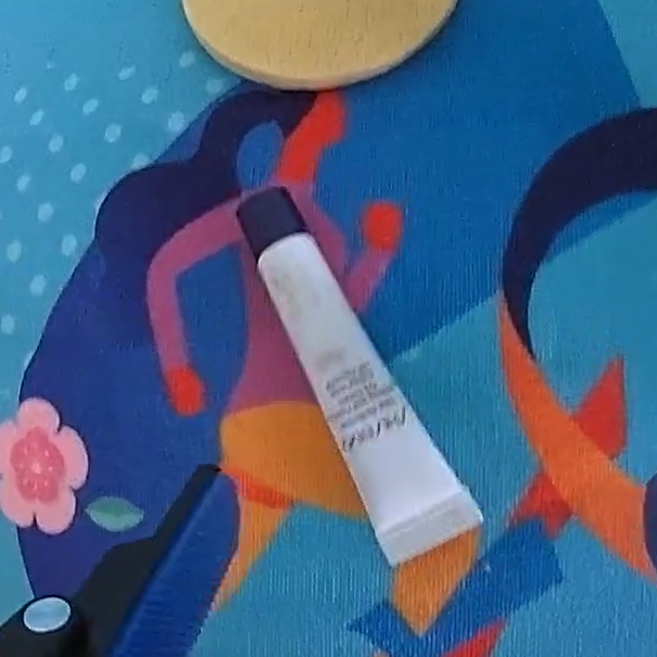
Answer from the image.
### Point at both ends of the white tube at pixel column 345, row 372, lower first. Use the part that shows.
column 441, row 549 and column 256, row 191

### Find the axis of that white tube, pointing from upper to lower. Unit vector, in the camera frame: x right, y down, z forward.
[0.44, 0.86, -0.26]

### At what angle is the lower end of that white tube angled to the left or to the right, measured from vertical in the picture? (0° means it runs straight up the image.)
Right by 27 deg

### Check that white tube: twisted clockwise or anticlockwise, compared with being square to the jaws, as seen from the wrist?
Anticlockwise

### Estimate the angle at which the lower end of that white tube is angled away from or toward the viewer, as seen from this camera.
Toward by 12 deg

